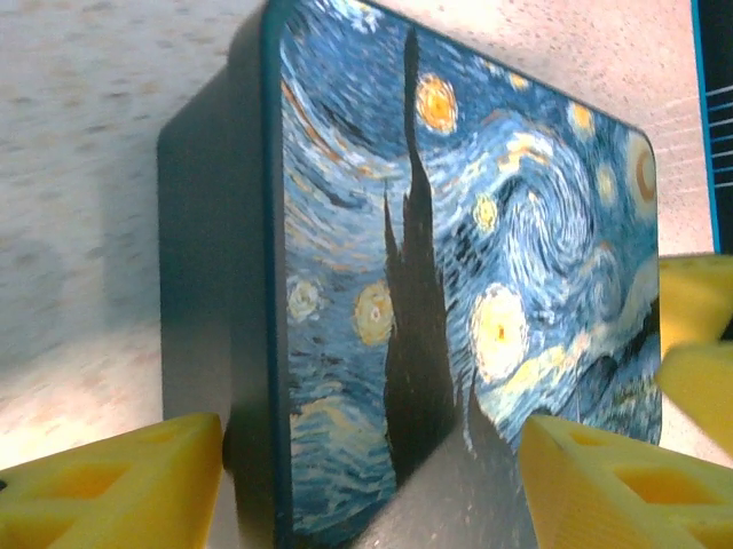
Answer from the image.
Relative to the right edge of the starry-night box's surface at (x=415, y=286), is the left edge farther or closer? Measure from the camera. Closer.
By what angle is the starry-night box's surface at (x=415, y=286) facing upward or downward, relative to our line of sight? 0°.
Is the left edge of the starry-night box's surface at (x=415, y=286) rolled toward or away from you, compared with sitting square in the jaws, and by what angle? Toward by 40°.
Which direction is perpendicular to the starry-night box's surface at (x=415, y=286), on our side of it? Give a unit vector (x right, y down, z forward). [0.62, -0.02, -0.78]
